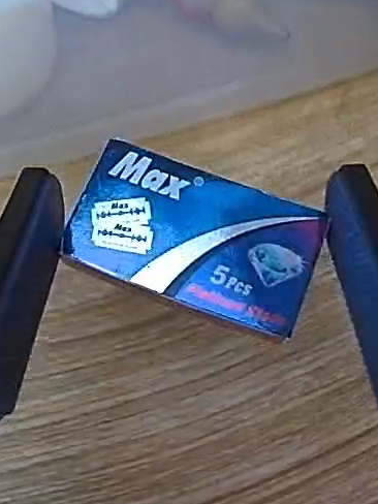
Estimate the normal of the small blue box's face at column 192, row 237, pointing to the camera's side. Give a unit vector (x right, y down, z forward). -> [-0.01, -0.21, -0.98]
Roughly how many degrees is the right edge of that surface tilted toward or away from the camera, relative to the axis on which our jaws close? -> 1 deg toward
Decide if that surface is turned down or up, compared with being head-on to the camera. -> Up
